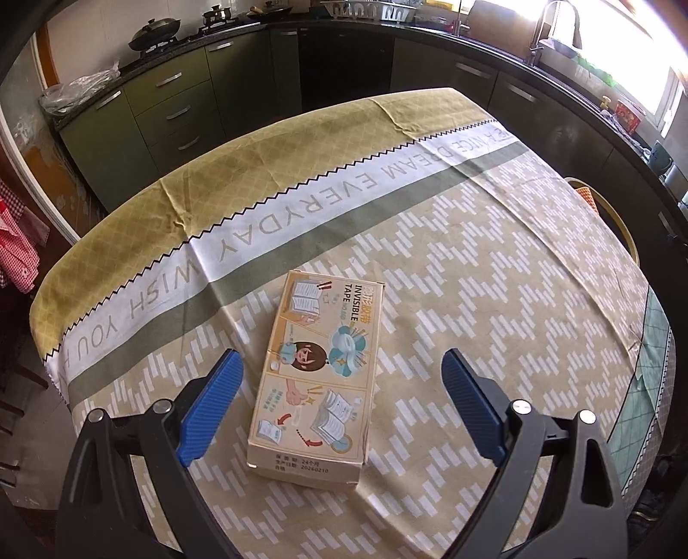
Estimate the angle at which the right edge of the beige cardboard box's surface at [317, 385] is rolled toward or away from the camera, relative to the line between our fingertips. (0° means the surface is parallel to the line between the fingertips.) 2° away
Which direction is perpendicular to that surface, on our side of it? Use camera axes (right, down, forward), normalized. (0.05, -0.51, -0.86)
